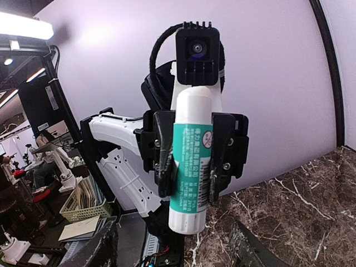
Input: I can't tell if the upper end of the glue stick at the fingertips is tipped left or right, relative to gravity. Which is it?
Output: right
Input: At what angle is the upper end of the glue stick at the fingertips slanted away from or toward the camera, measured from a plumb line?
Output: 17° away from the camera
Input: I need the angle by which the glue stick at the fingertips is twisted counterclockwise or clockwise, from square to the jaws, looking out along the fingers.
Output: 1° clockwise
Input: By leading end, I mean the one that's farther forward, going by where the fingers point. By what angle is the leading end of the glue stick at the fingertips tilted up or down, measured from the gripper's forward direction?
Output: 65° up
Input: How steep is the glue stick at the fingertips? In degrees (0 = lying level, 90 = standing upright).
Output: 63°
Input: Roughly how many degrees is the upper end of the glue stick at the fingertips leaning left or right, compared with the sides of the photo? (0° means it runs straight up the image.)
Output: 1° right
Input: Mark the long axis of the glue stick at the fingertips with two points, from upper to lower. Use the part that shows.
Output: (192, 85) and (189, 234)
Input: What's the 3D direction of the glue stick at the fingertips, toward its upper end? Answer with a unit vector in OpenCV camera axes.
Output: [0.01, -1.00, -0.01]
